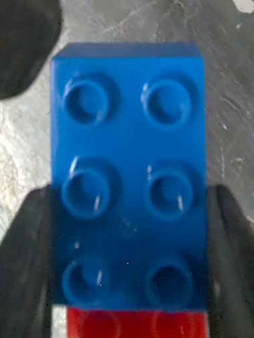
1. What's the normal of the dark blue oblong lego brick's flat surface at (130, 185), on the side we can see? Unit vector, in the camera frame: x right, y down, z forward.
(-0.04, 0.21, -0.98)
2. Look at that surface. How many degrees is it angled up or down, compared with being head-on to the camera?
14 degrees down
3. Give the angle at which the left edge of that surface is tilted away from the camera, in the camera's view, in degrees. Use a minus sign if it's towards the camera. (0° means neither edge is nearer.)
2
